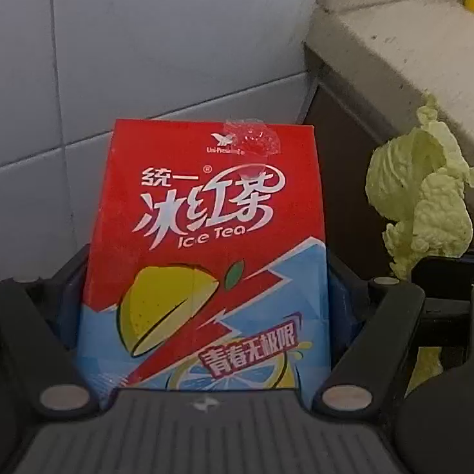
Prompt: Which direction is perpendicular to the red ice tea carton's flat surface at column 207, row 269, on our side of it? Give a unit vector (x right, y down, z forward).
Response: x=0.06, y=-0.39, z=-0.92

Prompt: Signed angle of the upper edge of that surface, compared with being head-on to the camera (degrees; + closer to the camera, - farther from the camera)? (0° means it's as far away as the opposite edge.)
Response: -19

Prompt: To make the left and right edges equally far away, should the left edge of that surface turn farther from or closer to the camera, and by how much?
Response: 0 degrees.

